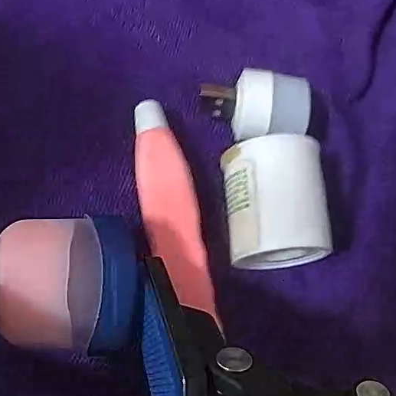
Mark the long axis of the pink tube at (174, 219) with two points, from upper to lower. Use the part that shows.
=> (138, 103) and (206, 335)
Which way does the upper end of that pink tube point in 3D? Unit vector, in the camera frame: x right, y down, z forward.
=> [-0.30, -0.90, 0.30]
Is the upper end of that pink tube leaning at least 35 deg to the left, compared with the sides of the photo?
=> Nope.
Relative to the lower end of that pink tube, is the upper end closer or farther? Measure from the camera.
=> Farther.
